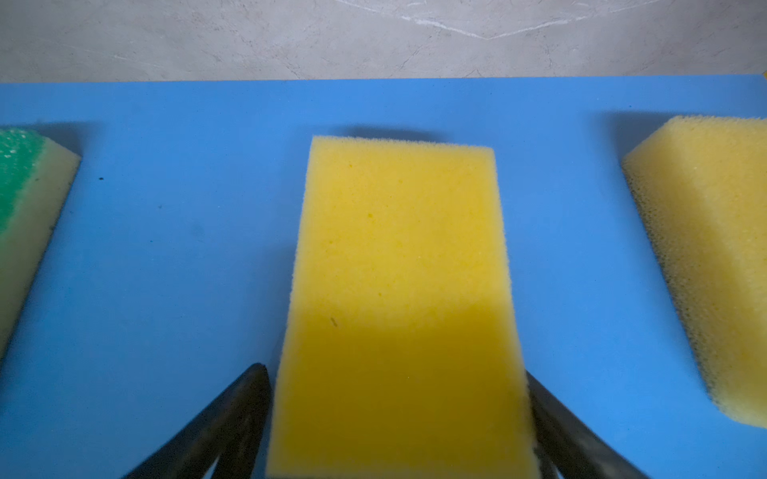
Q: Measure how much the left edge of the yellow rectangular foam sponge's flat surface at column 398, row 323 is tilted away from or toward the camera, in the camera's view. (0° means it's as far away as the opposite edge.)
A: 6 degrees toward the camera
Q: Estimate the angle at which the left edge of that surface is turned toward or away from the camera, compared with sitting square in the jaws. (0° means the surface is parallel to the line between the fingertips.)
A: 2 degrees toward the camera
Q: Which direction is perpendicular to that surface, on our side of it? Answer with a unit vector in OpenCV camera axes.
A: (0.05, -0.35, -0.93)
